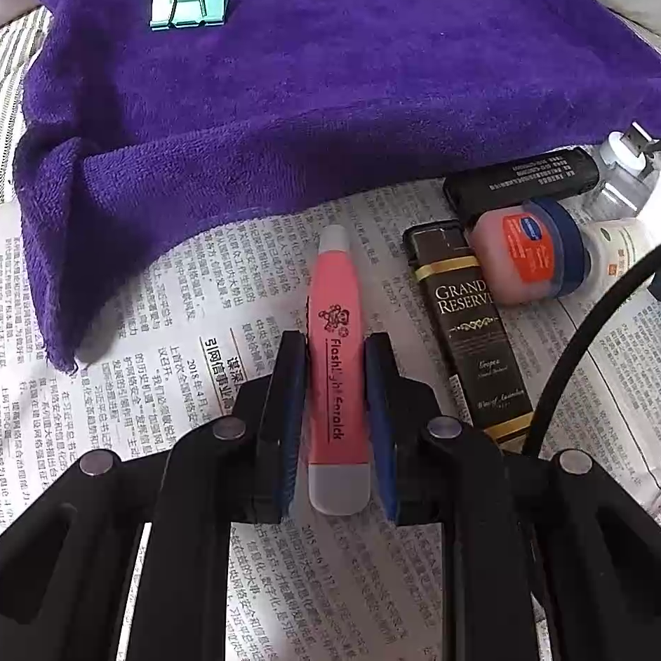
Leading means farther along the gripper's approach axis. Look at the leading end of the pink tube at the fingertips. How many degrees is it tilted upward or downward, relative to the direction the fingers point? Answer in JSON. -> {"direction": "up", "degrees": 47}
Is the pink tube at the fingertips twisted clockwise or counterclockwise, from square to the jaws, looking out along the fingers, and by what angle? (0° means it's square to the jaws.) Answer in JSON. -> {"direction": "CCW", "degrees": 1}
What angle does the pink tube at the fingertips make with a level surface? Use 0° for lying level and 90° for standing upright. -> 3°.
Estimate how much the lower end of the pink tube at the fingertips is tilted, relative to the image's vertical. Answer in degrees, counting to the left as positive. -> -1
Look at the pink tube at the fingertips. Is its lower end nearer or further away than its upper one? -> Nearer.
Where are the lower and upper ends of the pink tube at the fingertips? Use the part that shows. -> column 340, row 514 and column 334, row 225
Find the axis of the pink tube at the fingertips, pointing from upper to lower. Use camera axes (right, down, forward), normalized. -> [0.01, 0.97, -0.26]
